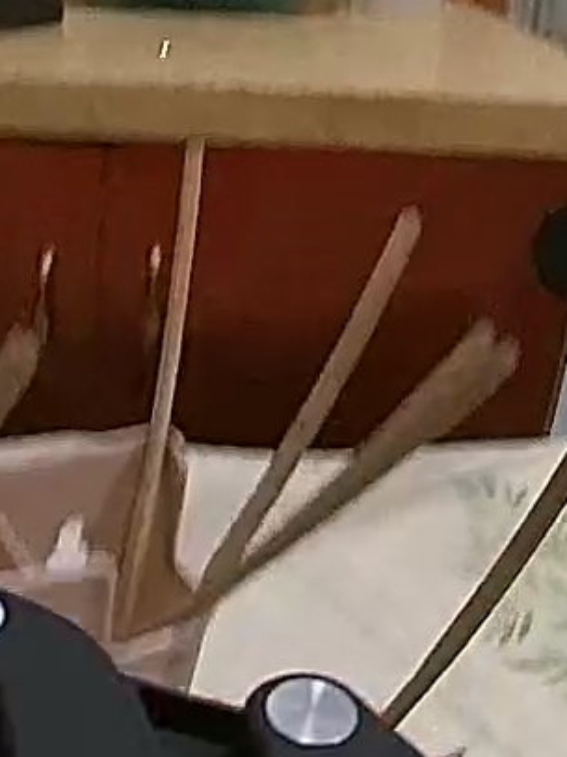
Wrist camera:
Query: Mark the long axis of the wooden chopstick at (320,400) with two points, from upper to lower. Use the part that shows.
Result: (417,210) and (210,582)
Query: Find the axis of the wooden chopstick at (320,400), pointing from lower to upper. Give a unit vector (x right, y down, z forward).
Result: [0.49, -0.87, 0.03]
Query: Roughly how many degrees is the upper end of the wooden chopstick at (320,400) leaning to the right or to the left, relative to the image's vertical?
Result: 29 degrees right
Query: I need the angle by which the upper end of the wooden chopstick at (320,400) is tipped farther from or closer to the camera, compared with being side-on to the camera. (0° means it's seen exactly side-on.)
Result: 2 degrees farther
